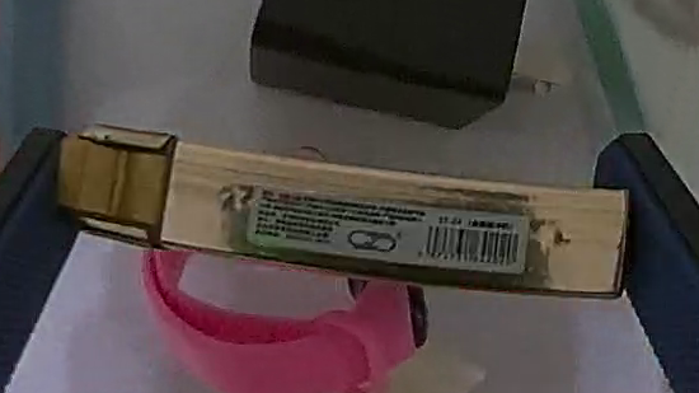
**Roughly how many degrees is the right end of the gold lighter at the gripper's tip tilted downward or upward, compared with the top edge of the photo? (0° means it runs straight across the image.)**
Downward by 8°.

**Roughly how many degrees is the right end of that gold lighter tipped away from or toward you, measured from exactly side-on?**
Toward me by 4°.

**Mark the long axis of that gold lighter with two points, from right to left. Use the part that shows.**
x=625, y=249 and x=57, y=165

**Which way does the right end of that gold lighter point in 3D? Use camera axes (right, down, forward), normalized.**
(0.99, 0.15, -0.05)

